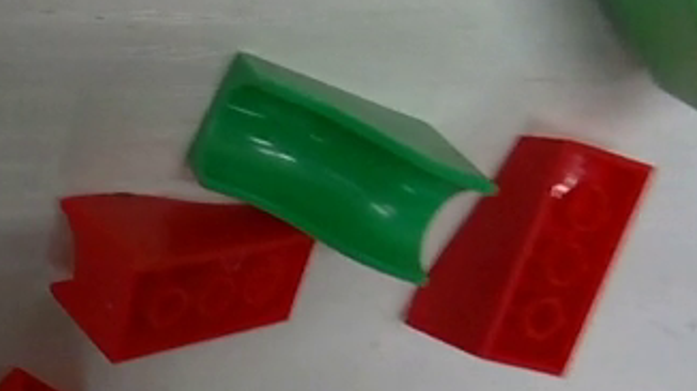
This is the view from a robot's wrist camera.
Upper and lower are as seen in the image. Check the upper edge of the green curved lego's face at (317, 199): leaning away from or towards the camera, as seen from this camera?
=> towards
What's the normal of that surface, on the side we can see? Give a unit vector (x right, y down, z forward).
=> (0.16, 0.21, -0.96)
